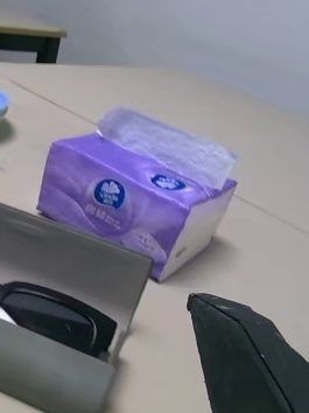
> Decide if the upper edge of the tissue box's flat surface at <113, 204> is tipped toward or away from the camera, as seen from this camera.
Toward.
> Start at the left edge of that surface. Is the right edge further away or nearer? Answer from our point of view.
Nearer.
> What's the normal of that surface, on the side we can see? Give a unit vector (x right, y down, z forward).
x=-0.43, y=0.16, z=-0.89
